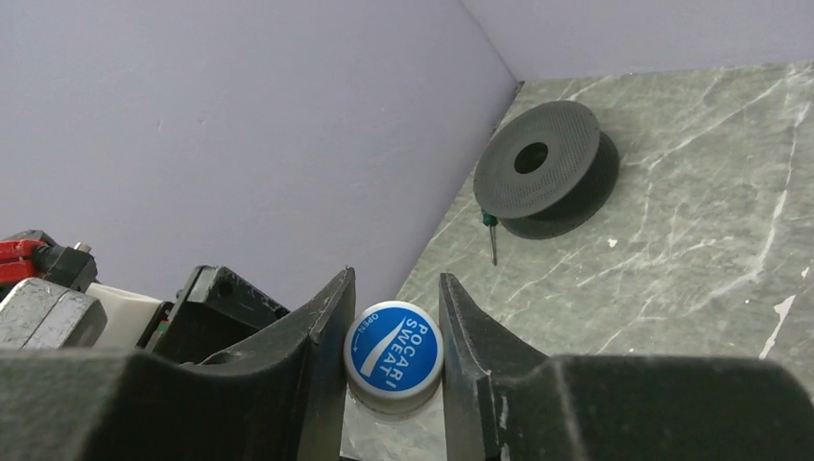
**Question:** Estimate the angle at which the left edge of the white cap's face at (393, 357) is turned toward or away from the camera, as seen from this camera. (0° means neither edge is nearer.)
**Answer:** Away by 4°

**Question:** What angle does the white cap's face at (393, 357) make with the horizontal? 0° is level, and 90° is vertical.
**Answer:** 41°

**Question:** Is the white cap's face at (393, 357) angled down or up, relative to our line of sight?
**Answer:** Up

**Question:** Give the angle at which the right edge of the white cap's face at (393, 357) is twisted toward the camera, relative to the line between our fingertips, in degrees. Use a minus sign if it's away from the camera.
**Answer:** 1

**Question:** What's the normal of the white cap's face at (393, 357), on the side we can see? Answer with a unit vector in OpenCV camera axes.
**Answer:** [-0.03, -0.58, -0.81]

